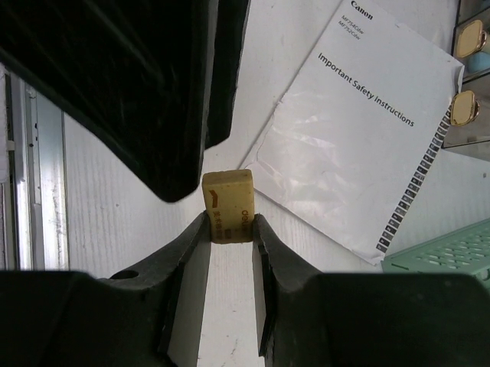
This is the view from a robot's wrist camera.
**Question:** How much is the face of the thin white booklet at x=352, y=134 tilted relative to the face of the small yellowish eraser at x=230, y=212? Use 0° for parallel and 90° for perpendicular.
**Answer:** 36 degrees

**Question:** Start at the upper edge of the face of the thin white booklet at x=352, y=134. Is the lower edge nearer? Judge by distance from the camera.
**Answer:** yes

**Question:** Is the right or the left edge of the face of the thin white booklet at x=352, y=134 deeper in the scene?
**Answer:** right

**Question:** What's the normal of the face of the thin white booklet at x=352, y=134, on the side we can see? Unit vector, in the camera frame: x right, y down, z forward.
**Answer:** x=0.17, y=-0.08, z=-0.98

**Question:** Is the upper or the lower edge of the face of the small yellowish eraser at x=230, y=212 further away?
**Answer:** lower

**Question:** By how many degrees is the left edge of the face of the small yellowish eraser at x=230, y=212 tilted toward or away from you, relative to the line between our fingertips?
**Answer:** 2 degrees toward

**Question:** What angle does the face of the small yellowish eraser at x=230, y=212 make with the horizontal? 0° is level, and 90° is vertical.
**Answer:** 36 degrees

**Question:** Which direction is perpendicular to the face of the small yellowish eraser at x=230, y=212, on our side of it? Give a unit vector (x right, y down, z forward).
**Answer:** x=0.03, y=0.50, z=-0.86

